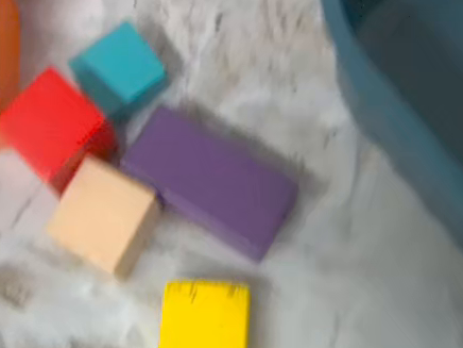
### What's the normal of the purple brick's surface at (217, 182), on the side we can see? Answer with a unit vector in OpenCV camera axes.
(-0.06, -0.29, -0.96)

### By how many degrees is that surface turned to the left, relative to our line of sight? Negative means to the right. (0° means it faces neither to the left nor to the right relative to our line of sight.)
5

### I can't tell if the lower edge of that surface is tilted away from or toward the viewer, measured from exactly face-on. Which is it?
Toward the viewer

